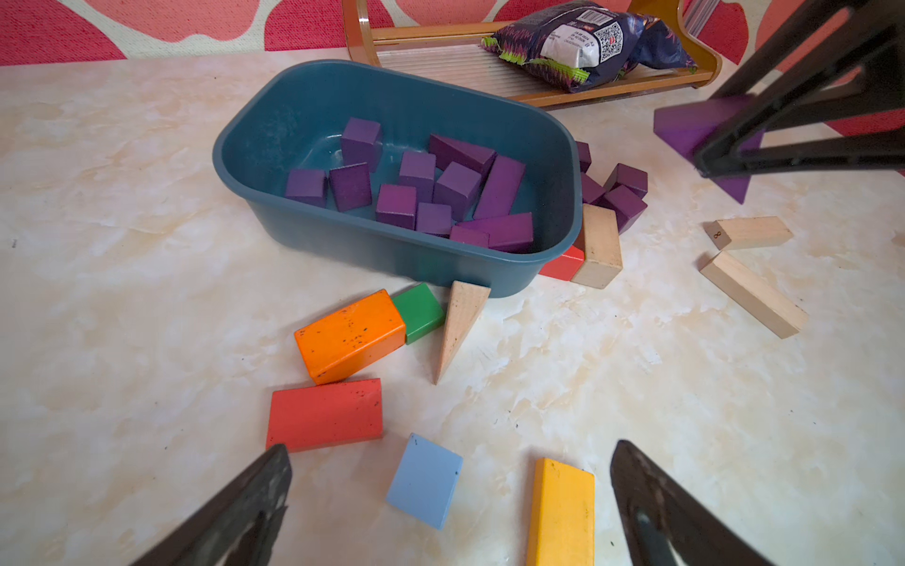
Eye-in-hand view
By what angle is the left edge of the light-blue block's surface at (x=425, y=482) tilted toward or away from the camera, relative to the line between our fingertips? 7 degrees toward.
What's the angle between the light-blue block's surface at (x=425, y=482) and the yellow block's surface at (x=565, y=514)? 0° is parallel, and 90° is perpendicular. 2 degrees.
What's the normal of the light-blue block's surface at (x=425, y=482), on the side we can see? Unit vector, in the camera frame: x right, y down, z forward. [0.13, -0.52, -0.85]
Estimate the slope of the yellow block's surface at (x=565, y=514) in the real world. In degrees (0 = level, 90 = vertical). 3 degrees.
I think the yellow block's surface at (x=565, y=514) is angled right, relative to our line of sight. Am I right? Yes.
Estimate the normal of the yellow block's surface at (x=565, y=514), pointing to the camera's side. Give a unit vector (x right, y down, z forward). [0.15, -0.49, -0.86]
